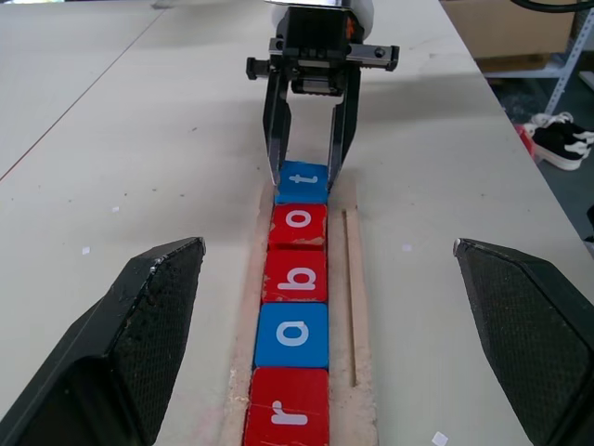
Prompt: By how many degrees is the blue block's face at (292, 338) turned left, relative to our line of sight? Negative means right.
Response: 4

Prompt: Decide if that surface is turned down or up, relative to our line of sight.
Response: Up

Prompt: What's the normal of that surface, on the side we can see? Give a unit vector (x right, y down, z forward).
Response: x=-0.05, y=-0.69, z=-0.72

